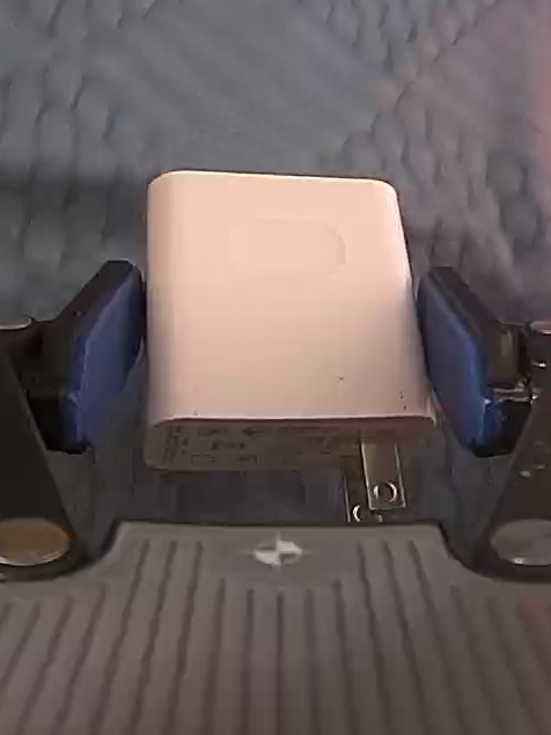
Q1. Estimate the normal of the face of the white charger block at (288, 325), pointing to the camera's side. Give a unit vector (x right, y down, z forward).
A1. [0.10, -0.32, -0.94]

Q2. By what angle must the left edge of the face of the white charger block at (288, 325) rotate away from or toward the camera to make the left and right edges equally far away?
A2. Turn it 7° away from the camera

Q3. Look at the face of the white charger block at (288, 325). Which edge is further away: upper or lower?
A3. Upper

